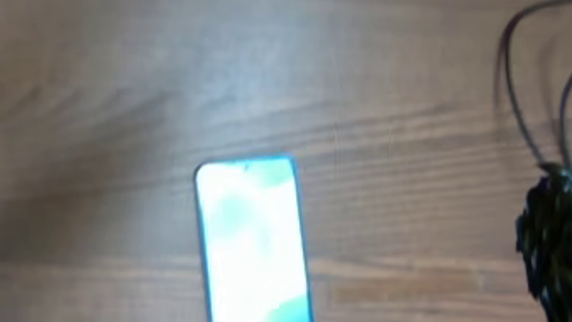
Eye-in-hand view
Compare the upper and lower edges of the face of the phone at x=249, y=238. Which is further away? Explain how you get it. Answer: Normal (right, down, forward): x=0.26, y=0.12, z=-0.96
Result: lower
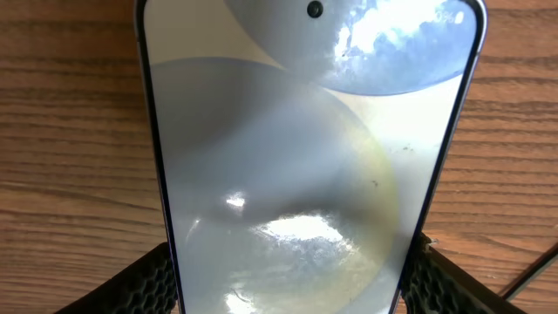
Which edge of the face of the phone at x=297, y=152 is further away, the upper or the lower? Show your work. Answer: Normal (right, down, forward): x=0.01, y=0.41, z=-0.91
Result: lower
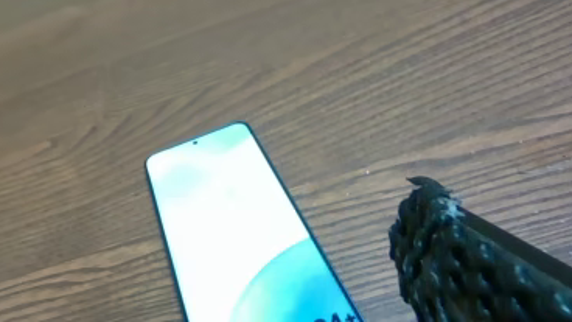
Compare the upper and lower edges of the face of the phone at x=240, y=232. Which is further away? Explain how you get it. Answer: Normal (right, down, forward): x=-0.16, y=-0.68, z=-0.71
Result: upper
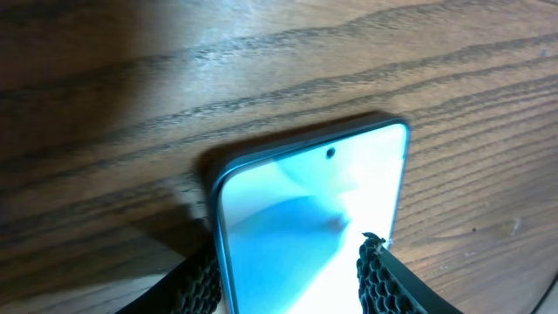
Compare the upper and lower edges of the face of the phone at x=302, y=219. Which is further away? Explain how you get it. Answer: Normal (right, down, forward): x=0.43, y=0.37, z=-0.82
Result: lower
